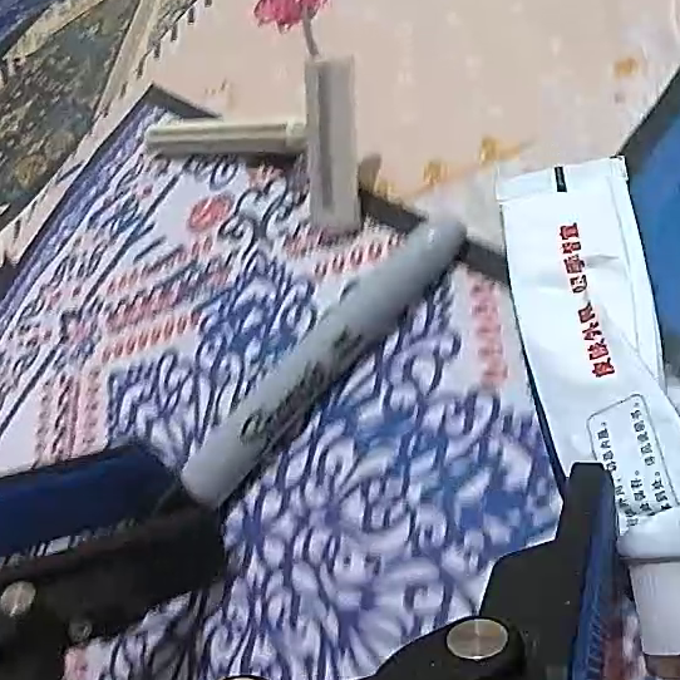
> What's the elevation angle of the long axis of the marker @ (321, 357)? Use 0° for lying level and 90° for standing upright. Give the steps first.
Ends: lower (191, 497); upper (460, 222)
Axis, upper to lower (right, down, forward): (-0.72, 0.70, 0.00)
Up: (-0.51, -0.44, -0.74)
Result: 4 deg
